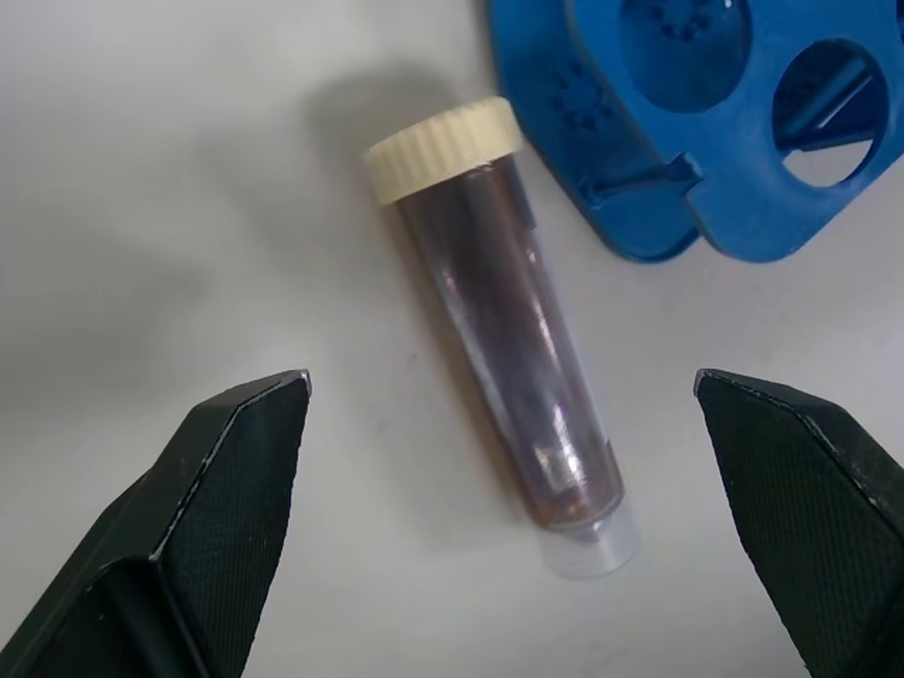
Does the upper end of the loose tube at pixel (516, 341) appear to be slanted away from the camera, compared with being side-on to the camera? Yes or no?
no
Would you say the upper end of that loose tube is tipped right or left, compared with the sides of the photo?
left
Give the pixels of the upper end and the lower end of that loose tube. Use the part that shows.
(427, 118) and (608, 572)
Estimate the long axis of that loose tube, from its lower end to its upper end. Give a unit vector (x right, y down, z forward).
(-0.38, -0.88, -0.30)
